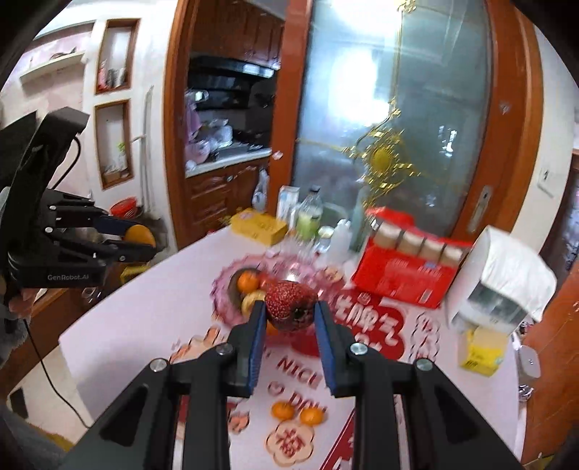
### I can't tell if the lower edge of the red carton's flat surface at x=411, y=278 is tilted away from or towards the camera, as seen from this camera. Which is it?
Away

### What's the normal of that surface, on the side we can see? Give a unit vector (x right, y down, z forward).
x=-0.30, y=0.40, z=-0.86

